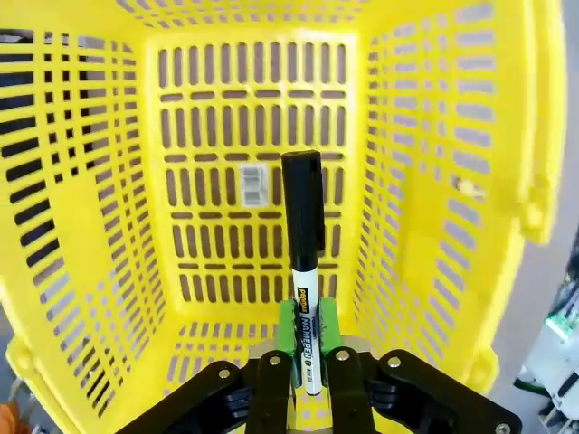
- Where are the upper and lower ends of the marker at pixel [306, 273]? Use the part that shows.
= [301, 151] and [311, 394]
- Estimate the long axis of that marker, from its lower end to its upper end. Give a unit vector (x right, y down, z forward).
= x=-0.06, y=-0.96, z=-0.29
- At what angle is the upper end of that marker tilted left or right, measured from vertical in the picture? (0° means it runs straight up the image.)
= left by 2 degrees
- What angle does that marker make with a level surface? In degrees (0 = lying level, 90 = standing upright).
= 4 degrees
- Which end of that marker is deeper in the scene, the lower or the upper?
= lower
